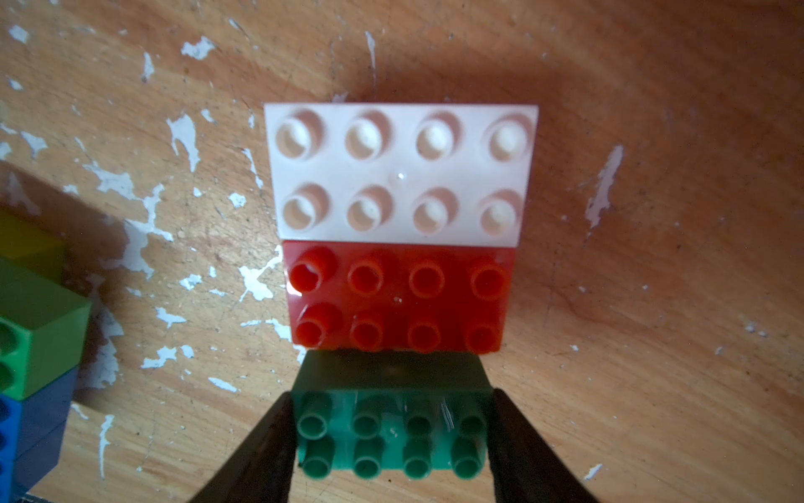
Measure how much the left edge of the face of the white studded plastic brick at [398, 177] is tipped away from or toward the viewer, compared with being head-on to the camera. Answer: away by 3 deg
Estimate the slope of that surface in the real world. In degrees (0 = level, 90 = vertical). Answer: 1 deg
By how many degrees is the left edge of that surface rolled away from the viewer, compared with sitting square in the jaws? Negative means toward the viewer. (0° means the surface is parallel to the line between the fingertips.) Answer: 3
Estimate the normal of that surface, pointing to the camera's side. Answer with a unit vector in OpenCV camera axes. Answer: [-0.03, 0.33, -0.94]
